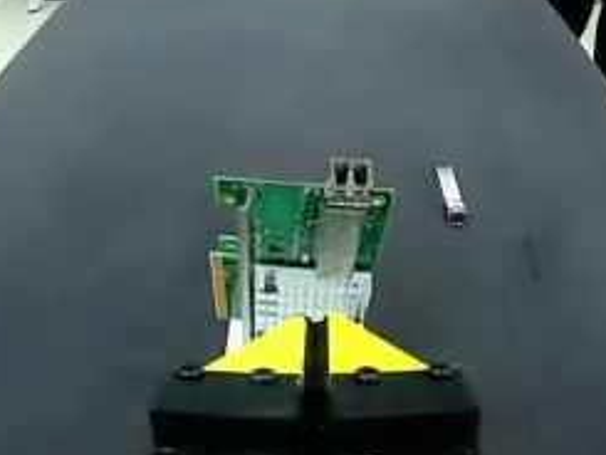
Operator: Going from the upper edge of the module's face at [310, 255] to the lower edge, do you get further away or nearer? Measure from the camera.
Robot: further away
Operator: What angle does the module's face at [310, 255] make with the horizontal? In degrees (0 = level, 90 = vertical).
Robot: 80°
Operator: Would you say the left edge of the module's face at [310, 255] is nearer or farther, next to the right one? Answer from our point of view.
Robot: farther
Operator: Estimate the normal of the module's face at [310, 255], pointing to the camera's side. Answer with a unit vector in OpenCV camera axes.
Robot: x=-0.23, y=0.61, z=-0.76
